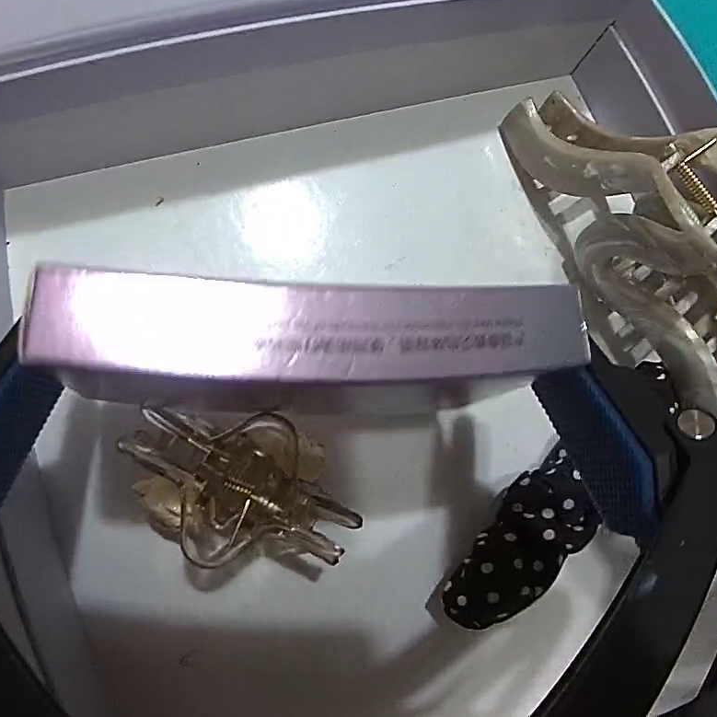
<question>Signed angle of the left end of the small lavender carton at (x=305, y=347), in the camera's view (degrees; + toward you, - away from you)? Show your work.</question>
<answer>Ends: left (x=22, y=322); right (x=588, y=338)
Axis, right to left (right, down, forward): x=-0.96, y=-0.01, z=-0.27
Result: 14</answer>
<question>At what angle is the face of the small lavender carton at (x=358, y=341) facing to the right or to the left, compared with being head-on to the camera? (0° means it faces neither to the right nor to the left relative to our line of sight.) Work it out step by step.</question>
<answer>Normal (right, down, forward): x=0.29, y=-0.15, z=-0.95
Result: 17° to the right</answer>
